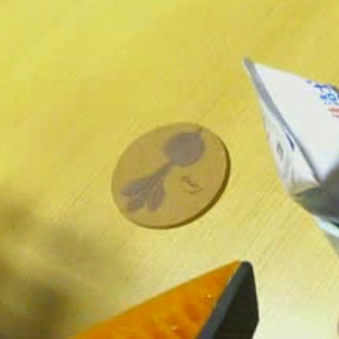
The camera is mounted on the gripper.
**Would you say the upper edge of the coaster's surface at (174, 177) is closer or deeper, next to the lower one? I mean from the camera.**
Deeper.

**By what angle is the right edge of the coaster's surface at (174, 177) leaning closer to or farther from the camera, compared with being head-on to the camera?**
29 degrees closer to the camera.

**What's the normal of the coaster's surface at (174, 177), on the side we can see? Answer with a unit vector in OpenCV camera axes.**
[-0.44, -0.47, -0.76]

